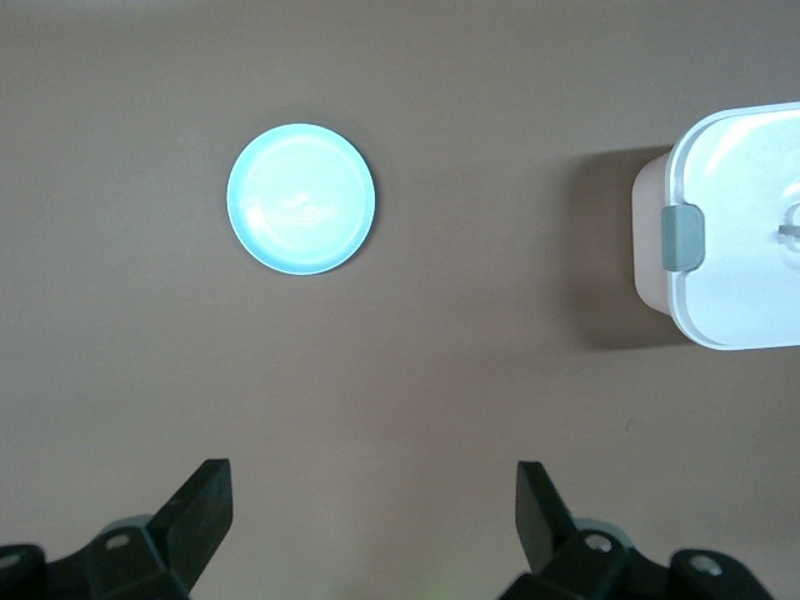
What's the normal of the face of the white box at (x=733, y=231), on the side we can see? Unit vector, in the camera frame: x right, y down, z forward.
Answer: [0.02, 0.12, -0.99]
